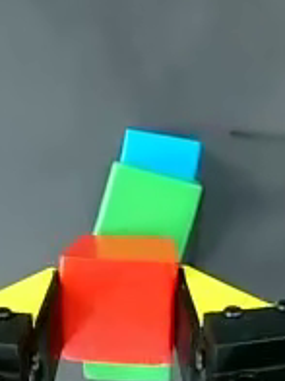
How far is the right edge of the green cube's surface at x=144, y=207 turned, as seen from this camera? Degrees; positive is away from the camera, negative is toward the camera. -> -6
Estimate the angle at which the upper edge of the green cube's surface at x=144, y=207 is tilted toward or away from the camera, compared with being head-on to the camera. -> Toward by 7 deg
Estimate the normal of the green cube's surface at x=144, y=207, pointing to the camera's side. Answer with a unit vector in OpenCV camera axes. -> x=-0.11, y=0.08, z=-0.99
